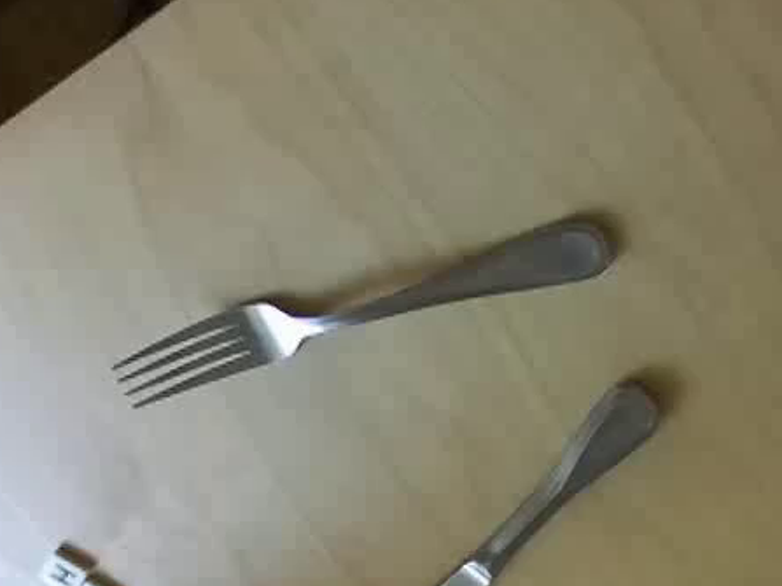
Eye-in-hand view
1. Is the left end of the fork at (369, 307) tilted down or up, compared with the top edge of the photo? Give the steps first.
Ends: left (117, 377); right (610, 240)
Result: down
